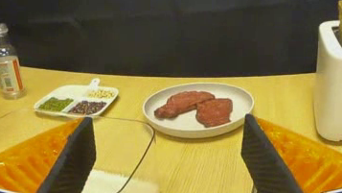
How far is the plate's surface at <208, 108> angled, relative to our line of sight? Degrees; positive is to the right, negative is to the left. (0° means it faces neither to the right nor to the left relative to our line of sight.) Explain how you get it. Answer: Normal (right, down, forward): x=-0.06, y=-0.90, z=-0.44
Result: -3
